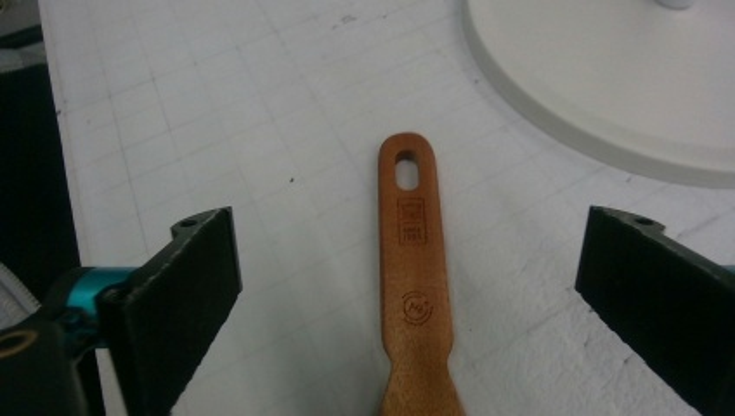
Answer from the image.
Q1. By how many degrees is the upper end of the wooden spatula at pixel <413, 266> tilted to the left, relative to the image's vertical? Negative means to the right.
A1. 3

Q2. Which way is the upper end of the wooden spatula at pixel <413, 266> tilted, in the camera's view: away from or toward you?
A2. away

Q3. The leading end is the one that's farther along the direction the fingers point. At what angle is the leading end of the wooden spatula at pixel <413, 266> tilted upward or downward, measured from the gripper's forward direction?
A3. 43 degrees up

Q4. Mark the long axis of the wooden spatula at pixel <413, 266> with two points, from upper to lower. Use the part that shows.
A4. <405, 133> and <422, 415>

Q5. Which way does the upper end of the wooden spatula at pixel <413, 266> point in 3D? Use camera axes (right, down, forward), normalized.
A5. x=0.00, y=-0.88, z=0.48

